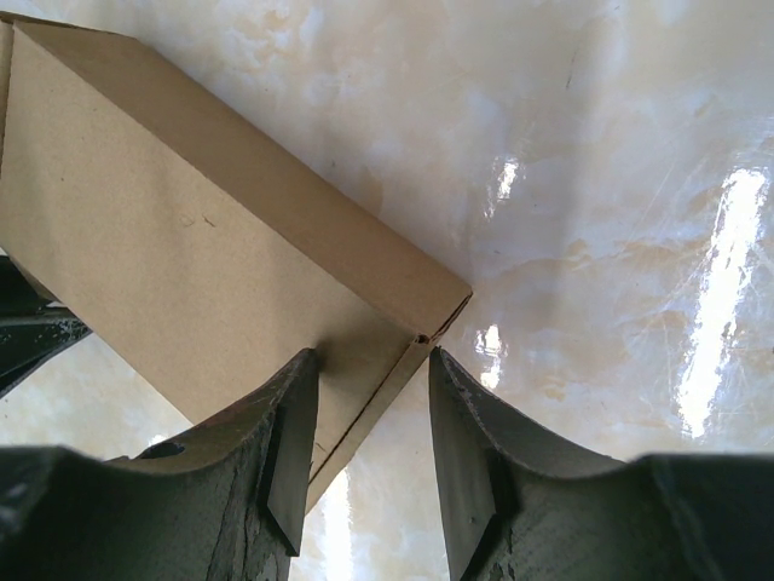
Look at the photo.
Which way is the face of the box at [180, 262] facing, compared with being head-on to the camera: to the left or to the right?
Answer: to the left
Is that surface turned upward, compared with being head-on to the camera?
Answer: no
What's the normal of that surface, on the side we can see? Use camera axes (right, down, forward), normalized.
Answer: x=-0.39, y=0.27, z=-0.88
